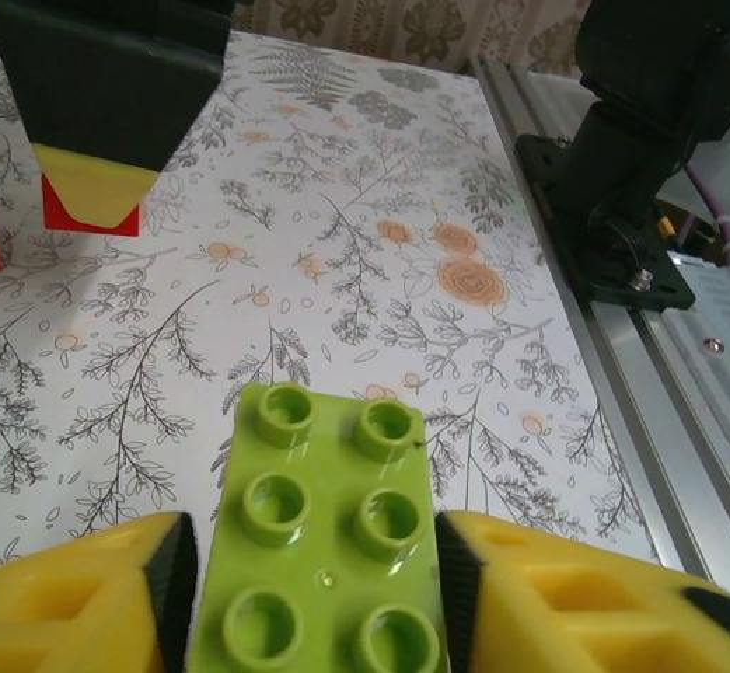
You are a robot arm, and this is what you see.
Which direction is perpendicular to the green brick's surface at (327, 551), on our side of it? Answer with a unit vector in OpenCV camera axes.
[0.25, -0.66, -0.71]
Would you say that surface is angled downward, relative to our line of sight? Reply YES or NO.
NO
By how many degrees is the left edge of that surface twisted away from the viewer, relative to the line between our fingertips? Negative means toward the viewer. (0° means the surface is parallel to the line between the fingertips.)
-11
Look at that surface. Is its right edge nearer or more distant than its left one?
More distant
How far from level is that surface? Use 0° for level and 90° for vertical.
3°
